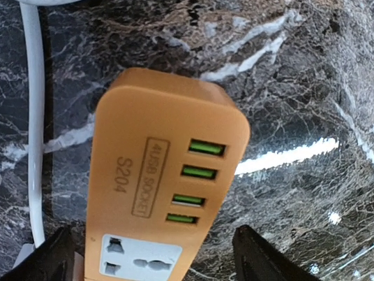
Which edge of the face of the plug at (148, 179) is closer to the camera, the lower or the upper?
the upper edge
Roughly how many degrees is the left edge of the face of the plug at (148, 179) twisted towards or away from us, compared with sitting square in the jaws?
1 degree away from us
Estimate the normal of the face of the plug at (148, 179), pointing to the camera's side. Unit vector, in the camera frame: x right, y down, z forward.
x=0.11, y=0.44, z=-0.89
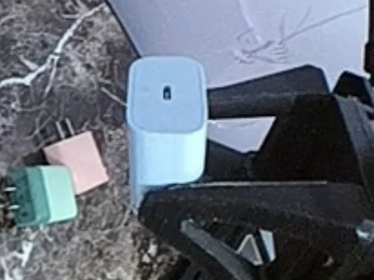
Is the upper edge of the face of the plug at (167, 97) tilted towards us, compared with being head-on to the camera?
no
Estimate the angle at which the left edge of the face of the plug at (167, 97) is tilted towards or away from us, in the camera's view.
3 degrees towards us
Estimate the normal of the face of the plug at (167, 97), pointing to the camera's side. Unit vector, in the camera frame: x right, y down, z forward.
x=0.07, y=-0.74, z=-0.67
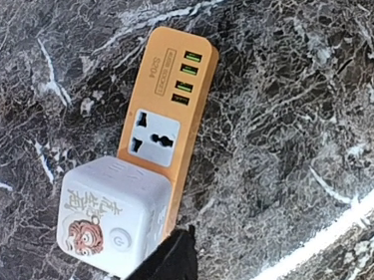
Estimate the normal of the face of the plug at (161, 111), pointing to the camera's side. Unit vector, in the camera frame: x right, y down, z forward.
x=-0.23, y=0.08, z=-0.97
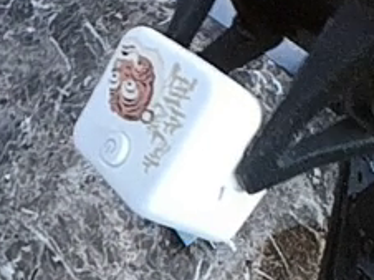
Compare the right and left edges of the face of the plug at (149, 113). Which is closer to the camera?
the right edge
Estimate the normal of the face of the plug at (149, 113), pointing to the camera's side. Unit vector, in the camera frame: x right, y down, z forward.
x=-0.56, y=-0.27, z=-0.79
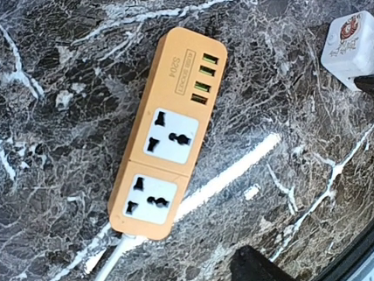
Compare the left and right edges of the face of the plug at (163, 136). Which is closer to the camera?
the left edge
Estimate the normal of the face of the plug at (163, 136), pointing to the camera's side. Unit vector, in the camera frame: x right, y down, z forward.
x=0.29, y=0.15, z=-0.95
